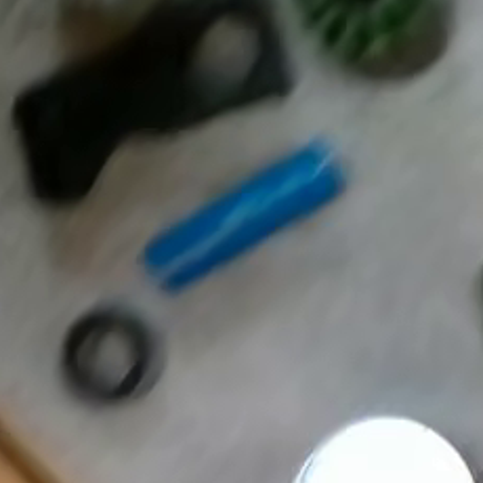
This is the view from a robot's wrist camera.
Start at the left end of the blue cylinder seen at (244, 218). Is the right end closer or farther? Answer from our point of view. Closer
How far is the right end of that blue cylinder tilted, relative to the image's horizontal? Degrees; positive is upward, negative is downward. 31
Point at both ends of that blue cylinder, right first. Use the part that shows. (338, 162) and (151, 275)
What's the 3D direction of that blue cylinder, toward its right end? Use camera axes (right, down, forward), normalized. (0.85, -0.51, -0.16)
